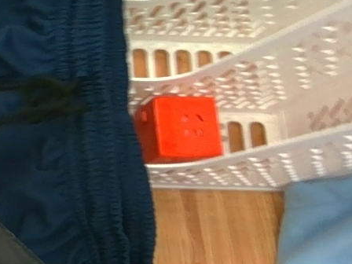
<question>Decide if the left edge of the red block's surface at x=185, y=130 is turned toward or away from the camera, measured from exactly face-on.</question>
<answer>Toward the camera</answer>
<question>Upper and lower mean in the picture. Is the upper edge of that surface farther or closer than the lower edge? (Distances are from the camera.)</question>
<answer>Farther</answer>
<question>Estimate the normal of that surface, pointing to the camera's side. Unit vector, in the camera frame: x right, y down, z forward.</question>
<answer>[0.36, -0.26, -0.90]</answer>
